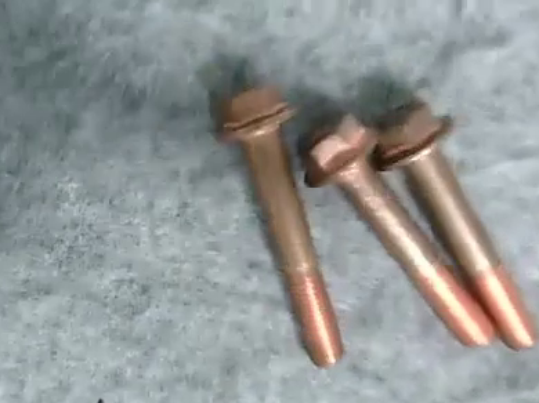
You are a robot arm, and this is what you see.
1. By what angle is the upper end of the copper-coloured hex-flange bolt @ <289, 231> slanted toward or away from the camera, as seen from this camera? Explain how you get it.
Ends: upper <249, 90>; lower <329, 365>
Axis, lower to upper (right, down, forward): (-0.30, -0.94, -0.16)
Result: toward by 13°
